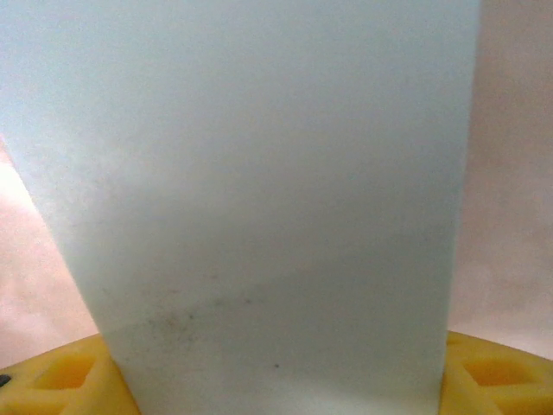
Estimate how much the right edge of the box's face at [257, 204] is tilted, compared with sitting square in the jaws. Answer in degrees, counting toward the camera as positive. 1
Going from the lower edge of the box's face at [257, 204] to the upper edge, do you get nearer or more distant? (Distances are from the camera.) nearer
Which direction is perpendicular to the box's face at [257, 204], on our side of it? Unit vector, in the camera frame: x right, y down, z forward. [-0.02, 0.37, -0.93]
